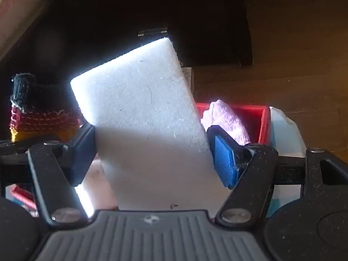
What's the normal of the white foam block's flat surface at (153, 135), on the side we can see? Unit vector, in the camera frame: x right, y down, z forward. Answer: x=-0.10, y=0.11, z=-0.99
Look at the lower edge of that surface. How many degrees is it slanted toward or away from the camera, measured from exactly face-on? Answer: Away by 7°.
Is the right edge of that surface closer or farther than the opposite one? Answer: Closer.
